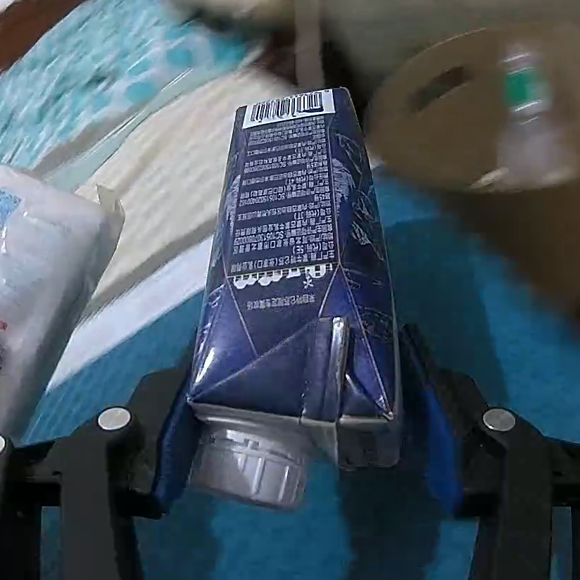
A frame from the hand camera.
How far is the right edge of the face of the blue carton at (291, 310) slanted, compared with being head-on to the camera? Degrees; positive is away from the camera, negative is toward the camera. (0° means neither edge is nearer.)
-12

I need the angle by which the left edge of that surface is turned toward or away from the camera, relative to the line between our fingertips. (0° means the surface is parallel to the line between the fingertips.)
away by 9 degrees

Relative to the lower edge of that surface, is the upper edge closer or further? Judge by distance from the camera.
further

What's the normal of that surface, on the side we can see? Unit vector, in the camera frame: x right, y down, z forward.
x=-0.19, y=-0.52, z=-0.84

